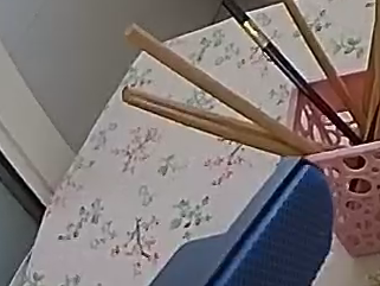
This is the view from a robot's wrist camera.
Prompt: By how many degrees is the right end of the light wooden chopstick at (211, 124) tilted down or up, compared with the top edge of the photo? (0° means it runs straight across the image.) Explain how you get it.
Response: Ends: right (302, 152); left (122, 92)
Result: down by 18 degrees

